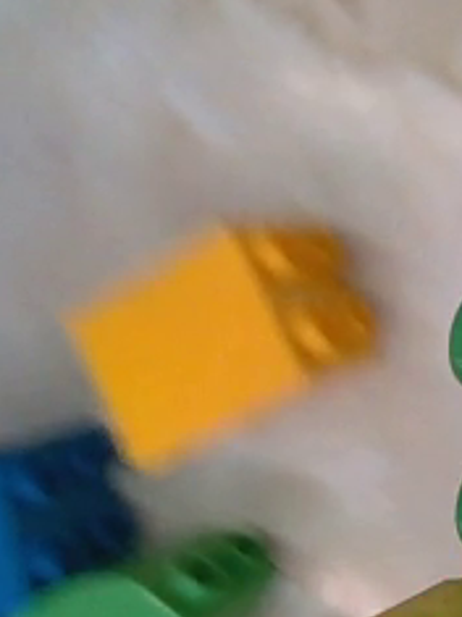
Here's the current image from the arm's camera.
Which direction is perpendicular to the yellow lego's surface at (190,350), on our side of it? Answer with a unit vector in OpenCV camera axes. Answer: (-0.52, 0.08, -0.85)
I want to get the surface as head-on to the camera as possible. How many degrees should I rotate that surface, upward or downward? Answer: Turn it 8 deg up
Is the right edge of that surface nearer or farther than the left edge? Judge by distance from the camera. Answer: Nearer
